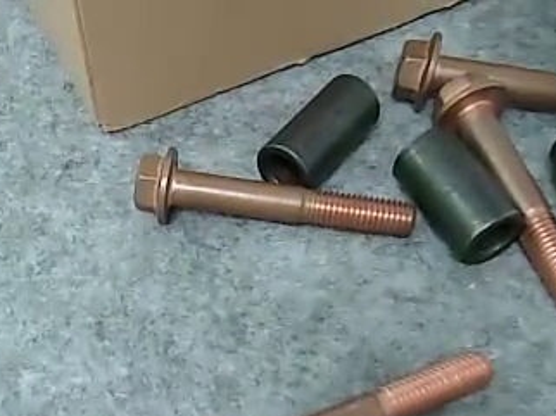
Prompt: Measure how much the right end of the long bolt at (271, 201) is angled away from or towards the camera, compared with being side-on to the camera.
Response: 1 deg away.

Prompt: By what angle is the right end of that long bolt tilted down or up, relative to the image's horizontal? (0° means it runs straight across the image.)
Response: 9 deg down.

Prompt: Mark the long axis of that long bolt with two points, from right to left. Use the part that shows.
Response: (414, 223) and (135, 181)

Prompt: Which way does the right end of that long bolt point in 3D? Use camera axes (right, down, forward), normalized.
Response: [0.99, 0.17, 0.02]

